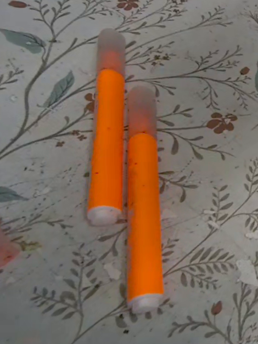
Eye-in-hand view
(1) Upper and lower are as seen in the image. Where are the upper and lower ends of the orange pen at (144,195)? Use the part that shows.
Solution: (143,85) and (145,312)
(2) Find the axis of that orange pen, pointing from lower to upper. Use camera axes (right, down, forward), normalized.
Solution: (-0.01, -0.87, 0.50)
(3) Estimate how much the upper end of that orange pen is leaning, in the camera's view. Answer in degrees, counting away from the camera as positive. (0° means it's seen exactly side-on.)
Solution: 29
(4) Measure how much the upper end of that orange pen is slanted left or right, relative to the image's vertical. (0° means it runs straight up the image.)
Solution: 0°
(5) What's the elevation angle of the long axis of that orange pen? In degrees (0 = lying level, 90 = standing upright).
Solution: 0°
